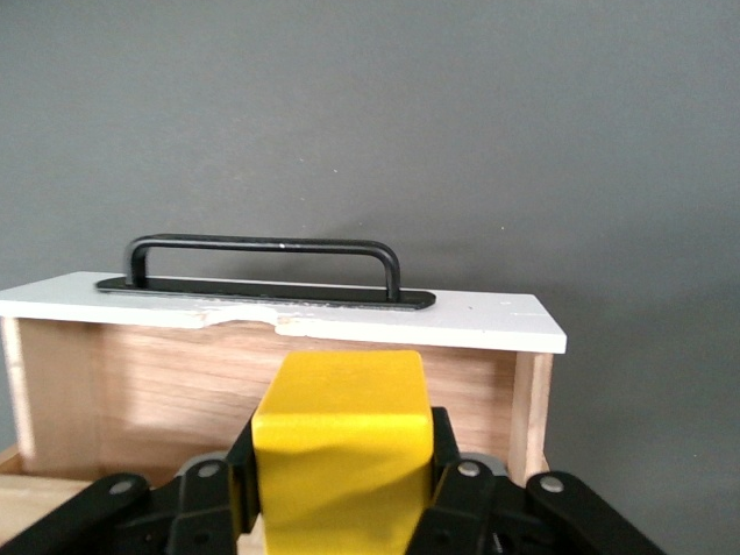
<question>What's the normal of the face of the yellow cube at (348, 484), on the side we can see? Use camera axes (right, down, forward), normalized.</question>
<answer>(0.00, 0.20, -0.98)</answer>
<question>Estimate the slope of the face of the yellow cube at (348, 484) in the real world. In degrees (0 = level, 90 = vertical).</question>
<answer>7 degrees</answer>
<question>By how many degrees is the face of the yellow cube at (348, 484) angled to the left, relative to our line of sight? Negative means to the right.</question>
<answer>3</answer>
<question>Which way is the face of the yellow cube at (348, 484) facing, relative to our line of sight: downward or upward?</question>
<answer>Down</answer>
